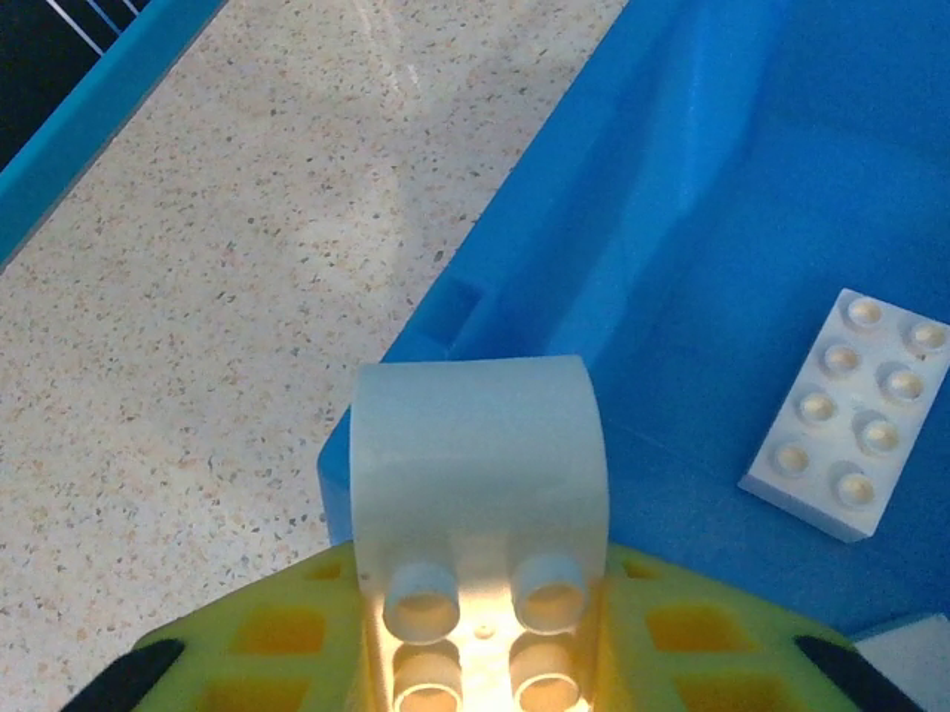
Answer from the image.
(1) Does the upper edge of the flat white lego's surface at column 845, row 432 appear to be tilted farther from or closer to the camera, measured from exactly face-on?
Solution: farther from the camera
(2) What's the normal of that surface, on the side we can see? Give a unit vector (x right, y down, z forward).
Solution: [-0.27, -0.37, -0.89]
